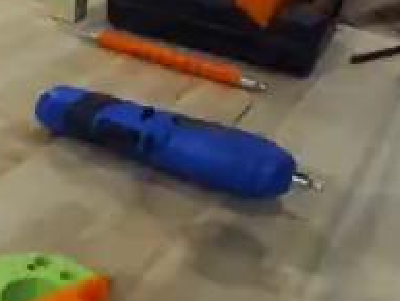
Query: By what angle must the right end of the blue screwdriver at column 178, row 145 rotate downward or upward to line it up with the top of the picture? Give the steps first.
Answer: Ends: right column 321, row 189; left column 37, row 102
Result: Turn it up by 17°.
